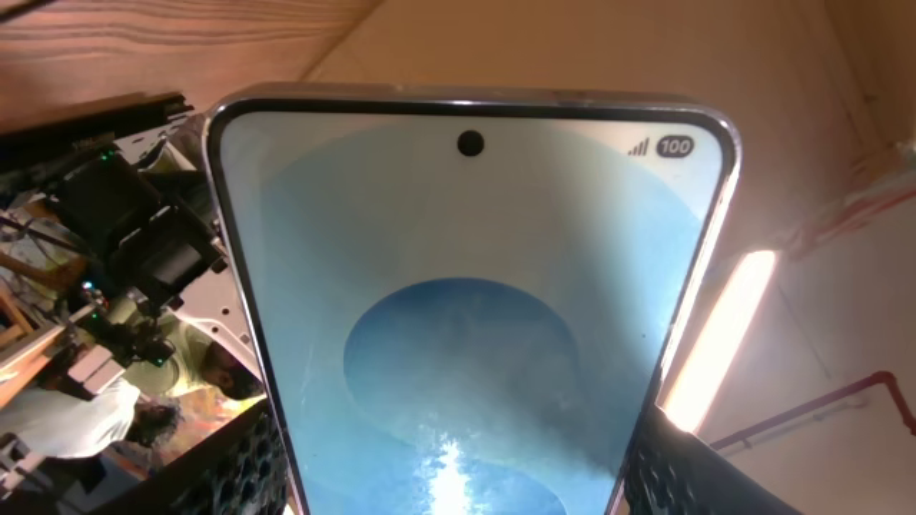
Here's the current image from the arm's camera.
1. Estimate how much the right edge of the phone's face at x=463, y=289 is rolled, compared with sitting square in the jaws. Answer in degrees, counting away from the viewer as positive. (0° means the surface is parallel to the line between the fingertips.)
-1
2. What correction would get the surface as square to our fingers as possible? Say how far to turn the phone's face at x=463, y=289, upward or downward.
turn it 1° up
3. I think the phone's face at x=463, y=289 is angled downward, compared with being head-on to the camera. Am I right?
yep
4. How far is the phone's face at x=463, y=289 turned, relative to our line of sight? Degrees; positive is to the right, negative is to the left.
-1
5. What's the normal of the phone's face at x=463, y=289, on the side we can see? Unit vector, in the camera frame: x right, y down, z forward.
(-0.02, 0.46, -0.89)
